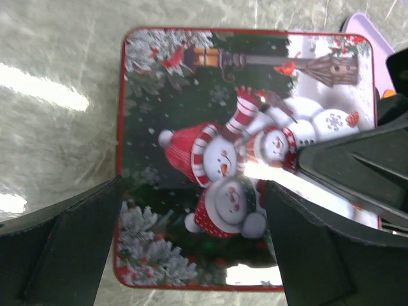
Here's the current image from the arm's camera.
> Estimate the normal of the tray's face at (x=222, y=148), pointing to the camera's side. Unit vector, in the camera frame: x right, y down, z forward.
[0.01, -0.06, -1.00]
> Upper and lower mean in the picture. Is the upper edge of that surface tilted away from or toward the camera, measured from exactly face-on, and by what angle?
4 degrees away
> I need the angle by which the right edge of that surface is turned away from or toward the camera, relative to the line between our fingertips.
1 degree away
